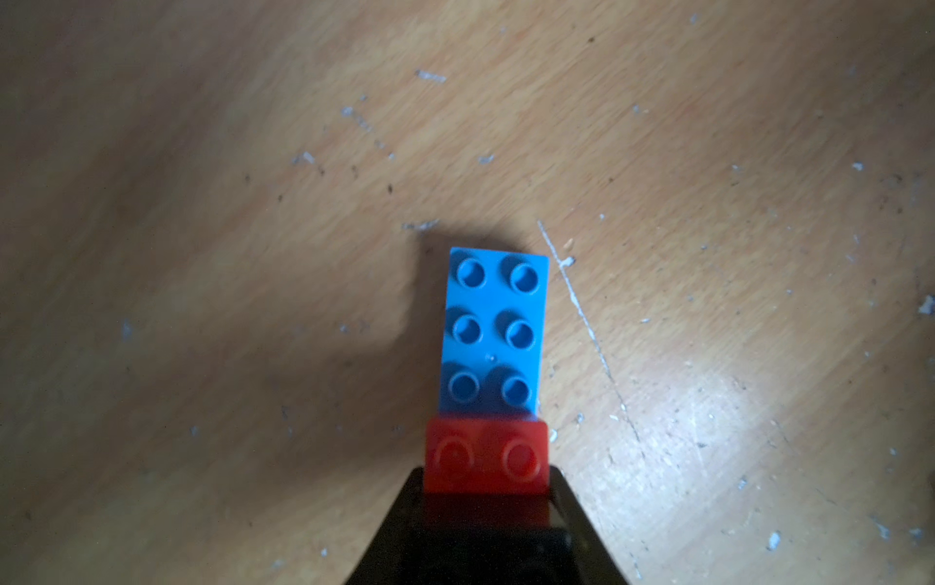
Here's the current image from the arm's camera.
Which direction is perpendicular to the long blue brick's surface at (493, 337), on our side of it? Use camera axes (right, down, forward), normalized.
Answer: (-0.04, -0.07, -1.00)
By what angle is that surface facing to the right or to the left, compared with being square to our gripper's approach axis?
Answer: 1 degree left
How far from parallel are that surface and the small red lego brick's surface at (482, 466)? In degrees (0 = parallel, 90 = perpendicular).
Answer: 2 degrees
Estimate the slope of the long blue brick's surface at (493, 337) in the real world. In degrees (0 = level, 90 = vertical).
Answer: 6 degrees
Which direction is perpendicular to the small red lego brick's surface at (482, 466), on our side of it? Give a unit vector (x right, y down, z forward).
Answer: (-0.01, -0.10, -0.99)
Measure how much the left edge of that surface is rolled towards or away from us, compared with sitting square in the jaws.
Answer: 1 degree towards
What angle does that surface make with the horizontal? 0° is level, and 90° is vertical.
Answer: 7 degrees
